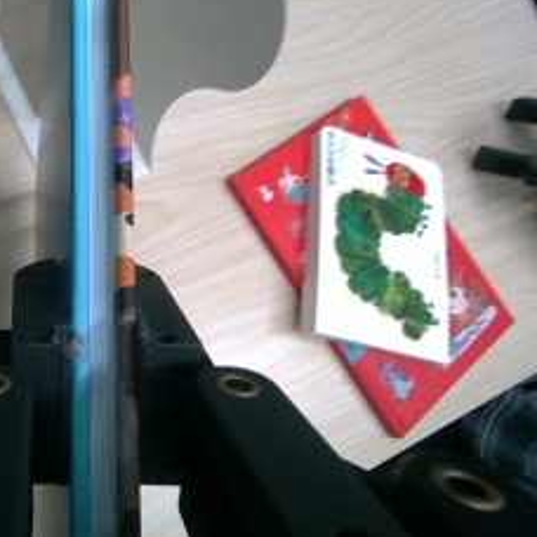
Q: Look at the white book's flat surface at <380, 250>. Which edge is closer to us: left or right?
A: left
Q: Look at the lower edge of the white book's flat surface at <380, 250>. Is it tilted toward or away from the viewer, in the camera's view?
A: toward
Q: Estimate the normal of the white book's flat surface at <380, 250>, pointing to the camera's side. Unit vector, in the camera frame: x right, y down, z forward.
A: [0.62, -0.22, -0.75]
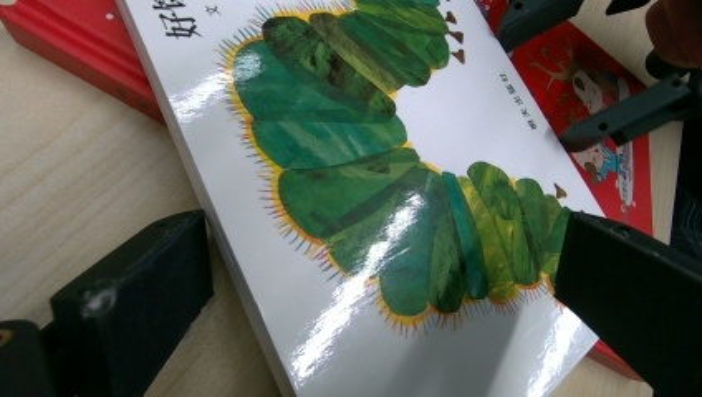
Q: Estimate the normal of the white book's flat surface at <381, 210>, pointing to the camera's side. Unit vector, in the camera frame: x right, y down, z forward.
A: [0.39, -0.33, -0.86]
